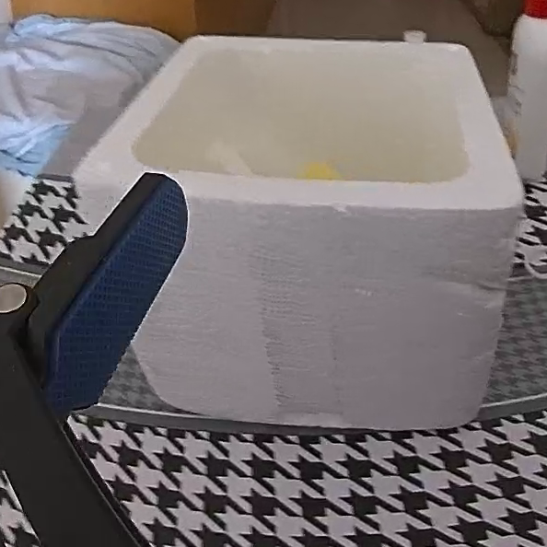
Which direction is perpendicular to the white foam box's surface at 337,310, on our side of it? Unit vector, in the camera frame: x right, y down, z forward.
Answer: [-0.15, 0.69, -0.71]
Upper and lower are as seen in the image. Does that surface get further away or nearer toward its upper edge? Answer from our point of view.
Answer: Nearer
